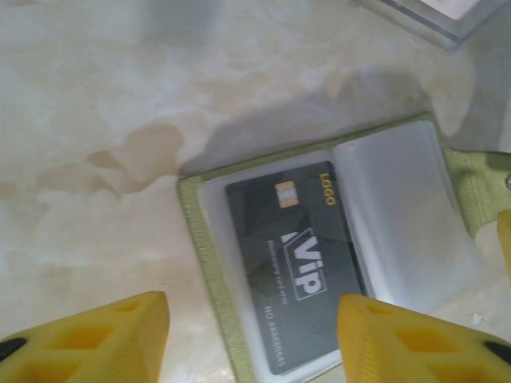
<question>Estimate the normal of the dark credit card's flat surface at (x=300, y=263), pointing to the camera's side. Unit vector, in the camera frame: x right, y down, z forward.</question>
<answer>x=0.28, y=-0.07, z=-0.96</answer>
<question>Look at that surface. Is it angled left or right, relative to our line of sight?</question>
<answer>Right</answer>
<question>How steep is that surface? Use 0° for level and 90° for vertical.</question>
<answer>4°</answer>
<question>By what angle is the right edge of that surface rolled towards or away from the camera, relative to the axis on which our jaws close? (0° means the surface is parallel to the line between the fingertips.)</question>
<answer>16° away</answer>
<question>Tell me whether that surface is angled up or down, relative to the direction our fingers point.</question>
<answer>Up</answer>
